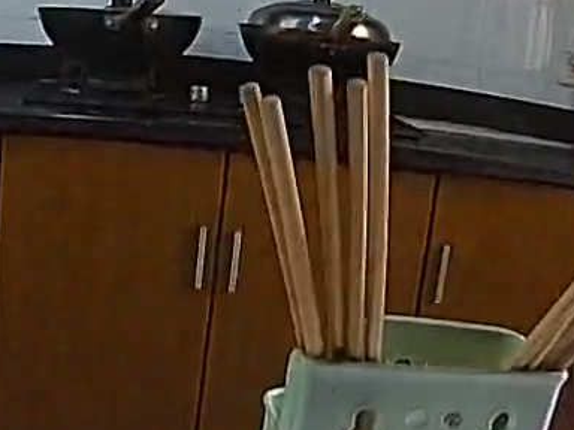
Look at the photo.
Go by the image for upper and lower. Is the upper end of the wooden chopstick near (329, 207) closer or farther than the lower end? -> Closer.
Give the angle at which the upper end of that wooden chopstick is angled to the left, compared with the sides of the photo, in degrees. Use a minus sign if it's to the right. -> 3
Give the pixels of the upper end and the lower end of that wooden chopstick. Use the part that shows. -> (320, 64) and (334, 351)
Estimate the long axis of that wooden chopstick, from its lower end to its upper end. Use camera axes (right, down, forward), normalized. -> [-0.06, -0.76, -0.65]
